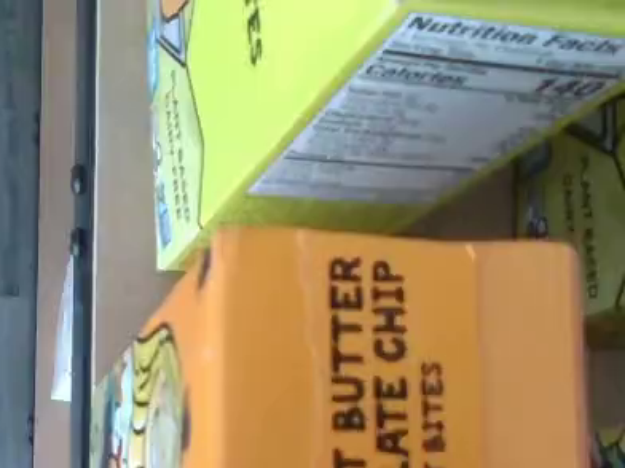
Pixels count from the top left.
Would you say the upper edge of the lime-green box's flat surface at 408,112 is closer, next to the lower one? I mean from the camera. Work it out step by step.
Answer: Normal (right, down, forward): [0.02, 0.96, -0.29]
Result: Yes.
